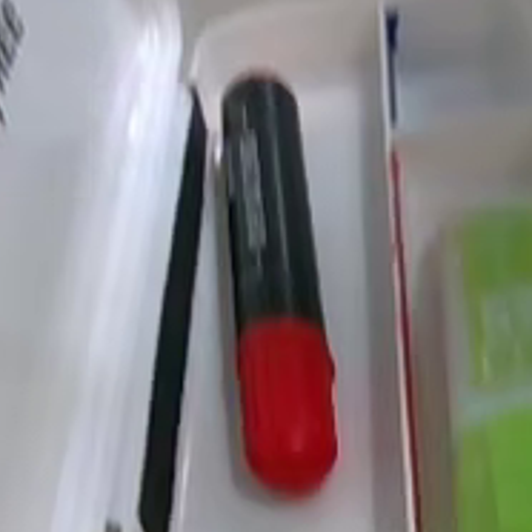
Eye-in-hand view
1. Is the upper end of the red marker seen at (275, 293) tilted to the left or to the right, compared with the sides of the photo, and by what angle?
left by 6°
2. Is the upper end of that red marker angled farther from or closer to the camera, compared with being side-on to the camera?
farther
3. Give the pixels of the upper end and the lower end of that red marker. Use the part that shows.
(251, 75) and (298, 496)
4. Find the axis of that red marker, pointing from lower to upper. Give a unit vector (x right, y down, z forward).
x=-0.06, y=-0.64, z=0.77
